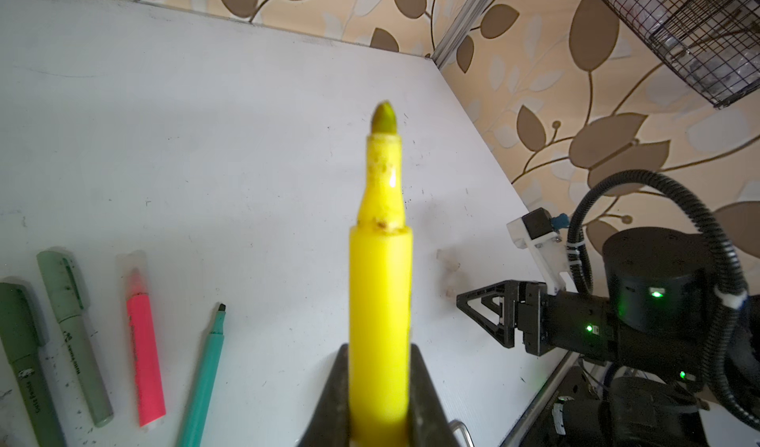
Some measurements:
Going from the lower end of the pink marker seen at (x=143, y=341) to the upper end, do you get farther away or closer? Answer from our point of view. Farther away
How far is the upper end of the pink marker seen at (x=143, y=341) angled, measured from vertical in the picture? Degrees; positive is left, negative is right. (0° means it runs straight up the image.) 7
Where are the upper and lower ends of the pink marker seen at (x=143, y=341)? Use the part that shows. (x=134, y=268) and (x=152, y=421)
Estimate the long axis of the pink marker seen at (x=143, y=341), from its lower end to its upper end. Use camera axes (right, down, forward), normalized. x=-0.41, y=-0.87, z=0.26
